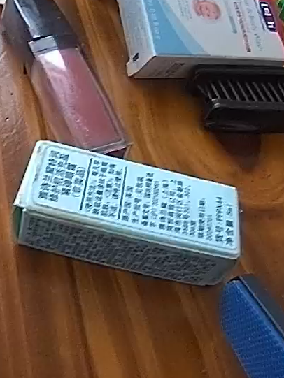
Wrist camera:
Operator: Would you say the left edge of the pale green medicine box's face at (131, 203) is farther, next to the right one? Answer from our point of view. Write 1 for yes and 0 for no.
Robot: 0
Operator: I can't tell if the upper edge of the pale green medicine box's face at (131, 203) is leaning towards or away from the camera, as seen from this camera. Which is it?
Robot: Away.
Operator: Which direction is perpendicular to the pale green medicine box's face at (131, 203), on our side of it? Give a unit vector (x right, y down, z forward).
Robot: (0.29, -0.51, -0.81)
